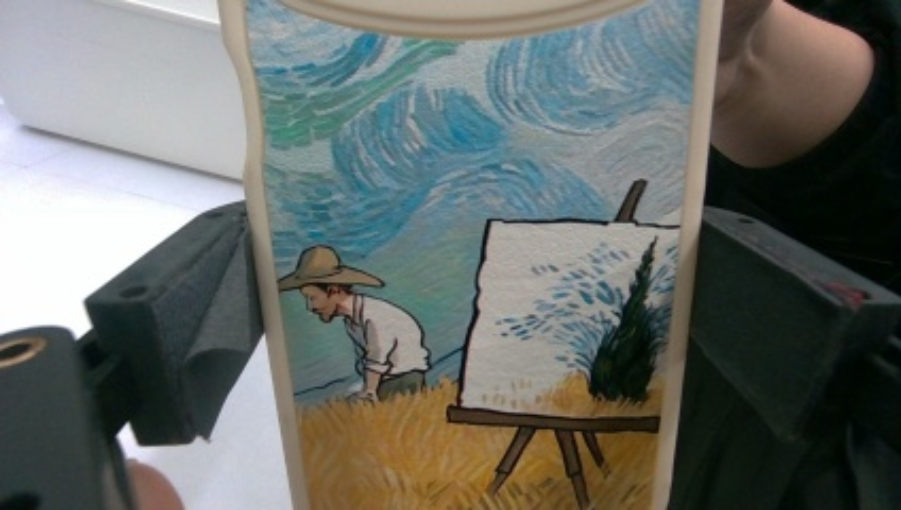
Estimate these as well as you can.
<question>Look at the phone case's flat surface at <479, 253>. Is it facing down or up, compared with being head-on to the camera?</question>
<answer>Down</answer>
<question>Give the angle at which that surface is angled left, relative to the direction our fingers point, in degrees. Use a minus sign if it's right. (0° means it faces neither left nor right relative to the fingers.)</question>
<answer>-3</answer>
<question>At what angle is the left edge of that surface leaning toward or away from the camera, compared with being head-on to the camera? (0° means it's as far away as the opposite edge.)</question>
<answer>Toward by 6 degrees</answer>
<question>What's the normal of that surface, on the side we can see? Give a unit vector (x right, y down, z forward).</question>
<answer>x=0.05, y=0.24, z=-0.97</answer>
